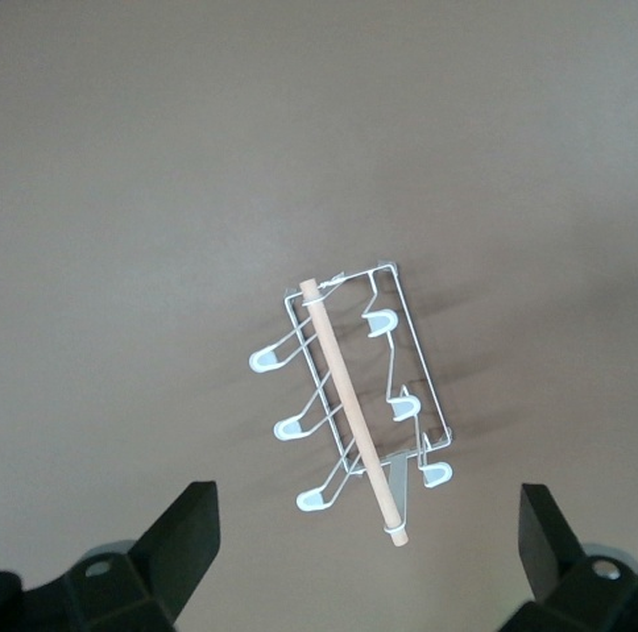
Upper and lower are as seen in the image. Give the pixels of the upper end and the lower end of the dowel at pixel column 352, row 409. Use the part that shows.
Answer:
column 306, row 280 and column 402, row 545
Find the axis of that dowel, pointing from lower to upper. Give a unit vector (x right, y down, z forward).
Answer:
[-0.33, -0.94, -0.08]
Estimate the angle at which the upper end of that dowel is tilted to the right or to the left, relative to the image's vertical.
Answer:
To the left by 20 degrees
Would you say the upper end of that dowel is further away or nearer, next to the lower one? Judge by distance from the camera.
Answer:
Nearer
